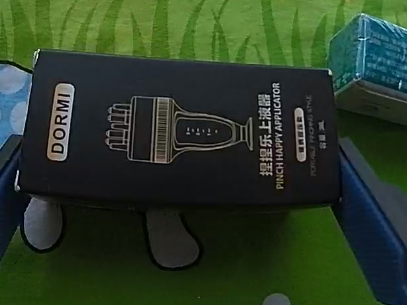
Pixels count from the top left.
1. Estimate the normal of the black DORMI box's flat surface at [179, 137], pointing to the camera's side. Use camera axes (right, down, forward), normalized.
(0.17, -0.18, -0.97)
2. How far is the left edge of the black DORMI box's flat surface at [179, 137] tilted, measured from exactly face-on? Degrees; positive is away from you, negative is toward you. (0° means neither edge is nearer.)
-7
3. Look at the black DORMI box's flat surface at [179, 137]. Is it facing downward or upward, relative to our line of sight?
upward
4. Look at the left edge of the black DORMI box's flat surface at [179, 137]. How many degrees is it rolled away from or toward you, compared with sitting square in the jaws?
6 degrees toward me
